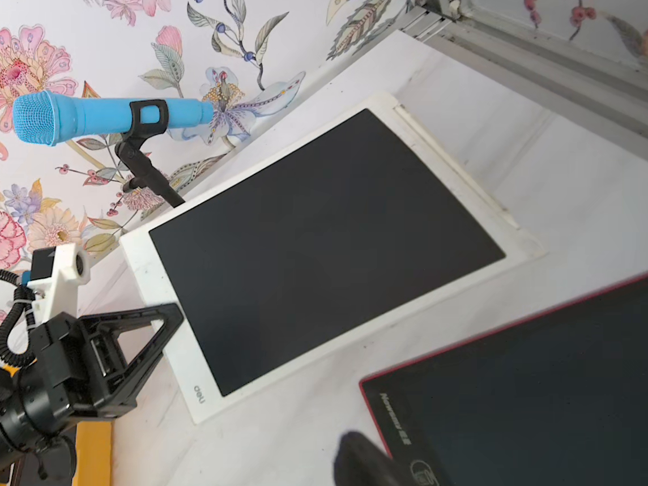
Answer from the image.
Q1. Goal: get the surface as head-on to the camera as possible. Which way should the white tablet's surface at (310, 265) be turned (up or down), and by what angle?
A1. Turn it down by 21°.

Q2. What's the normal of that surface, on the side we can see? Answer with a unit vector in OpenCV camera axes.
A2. [0.08, -0.41, -0.91]

